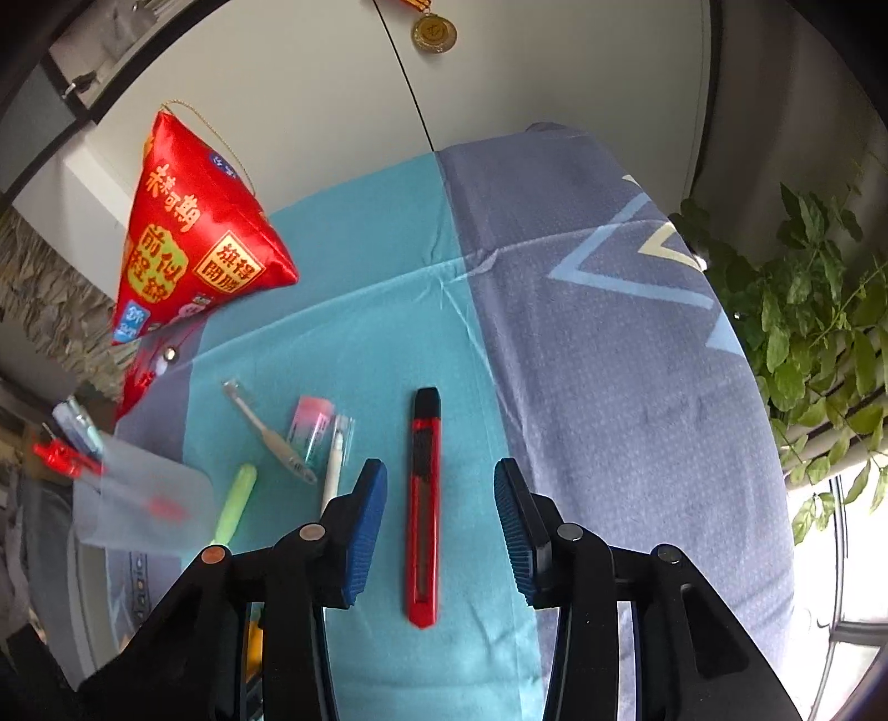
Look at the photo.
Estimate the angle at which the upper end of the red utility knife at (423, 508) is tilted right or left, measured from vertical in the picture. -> Right by 1°
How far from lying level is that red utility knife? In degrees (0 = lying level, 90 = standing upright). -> 3°
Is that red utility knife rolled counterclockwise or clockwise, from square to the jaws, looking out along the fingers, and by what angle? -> Clockwise by 1°
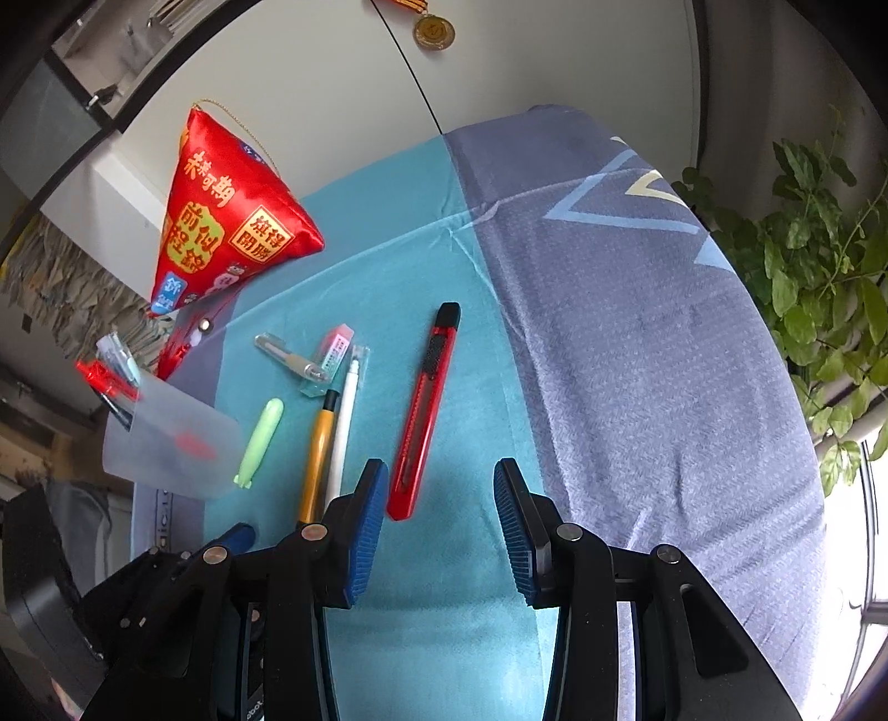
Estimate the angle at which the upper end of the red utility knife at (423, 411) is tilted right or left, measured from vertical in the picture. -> Right by 14°
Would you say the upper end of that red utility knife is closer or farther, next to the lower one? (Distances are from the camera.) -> Farther
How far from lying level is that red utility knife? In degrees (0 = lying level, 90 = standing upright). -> 2°
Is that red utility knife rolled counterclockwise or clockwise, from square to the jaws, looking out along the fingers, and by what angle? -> Clockwise by 16°
